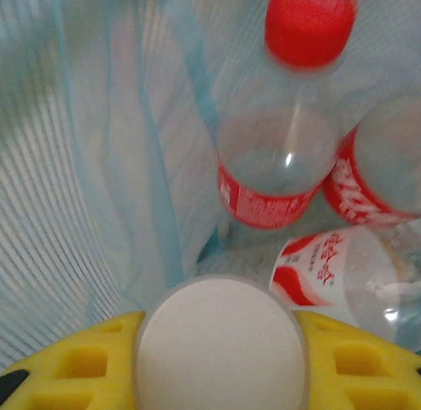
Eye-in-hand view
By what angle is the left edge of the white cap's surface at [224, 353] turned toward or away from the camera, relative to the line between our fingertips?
0°
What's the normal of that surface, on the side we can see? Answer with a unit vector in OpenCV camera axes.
x=-0.02, y=-0.39, z=-0.92
